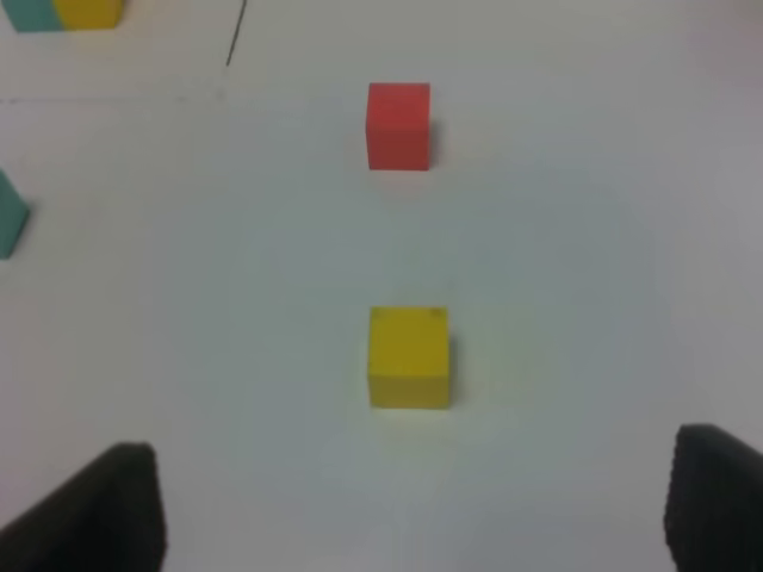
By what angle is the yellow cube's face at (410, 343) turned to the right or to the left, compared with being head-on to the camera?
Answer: 0°
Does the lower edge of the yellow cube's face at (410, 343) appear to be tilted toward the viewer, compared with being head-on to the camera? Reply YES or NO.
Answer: YES
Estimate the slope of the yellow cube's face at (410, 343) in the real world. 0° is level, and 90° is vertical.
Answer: 3°
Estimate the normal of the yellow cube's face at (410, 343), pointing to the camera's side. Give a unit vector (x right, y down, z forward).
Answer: (-0.04, -0.55, -0.84)
